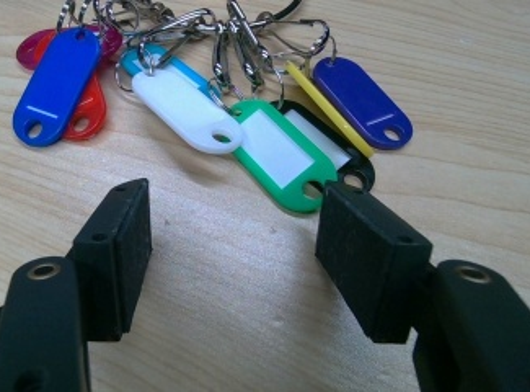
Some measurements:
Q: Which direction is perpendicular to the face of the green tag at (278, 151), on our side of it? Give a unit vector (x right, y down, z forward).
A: [-0.04, -0.32, -0.95]
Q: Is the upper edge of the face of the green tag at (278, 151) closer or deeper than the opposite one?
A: Deeper
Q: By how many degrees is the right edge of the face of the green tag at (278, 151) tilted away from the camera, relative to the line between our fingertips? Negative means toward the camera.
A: -12
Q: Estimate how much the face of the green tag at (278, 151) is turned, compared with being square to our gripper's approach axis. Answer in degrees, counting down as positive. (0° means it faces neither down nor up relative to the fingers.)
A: -37
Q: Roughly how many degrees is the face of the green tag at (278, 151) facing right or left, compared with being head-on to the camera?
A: Left by 1 deg
